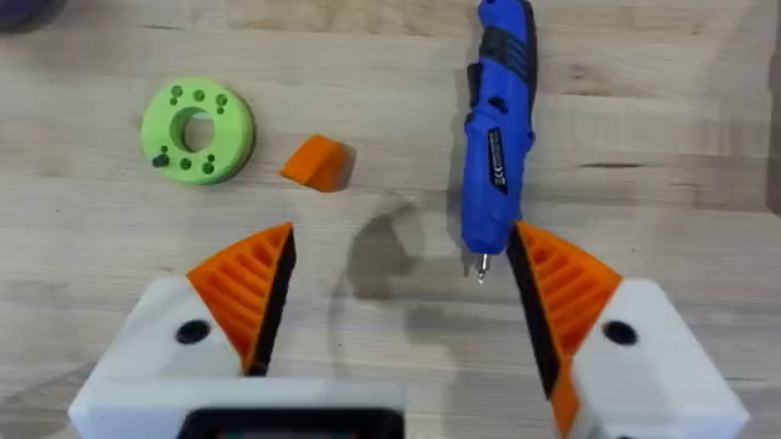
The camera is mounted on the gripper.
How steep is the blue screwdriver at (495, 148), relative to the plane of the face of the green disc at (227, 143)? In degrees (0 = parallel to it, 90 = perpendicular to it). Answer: 3 deg
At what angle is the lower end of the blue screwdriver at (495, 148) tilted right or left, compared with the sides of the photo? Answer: 6 deg left
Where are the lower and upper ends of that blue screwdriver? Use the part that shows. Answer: (480, 282) and (512, 0)
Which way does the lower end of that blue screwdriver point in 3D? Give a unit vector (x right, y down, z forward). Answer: (-0.13, 0.99, -0.05)
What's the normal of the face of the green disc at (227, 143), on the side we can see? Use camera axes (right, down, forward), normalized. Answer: (-0.05, 0.00, -1.00)
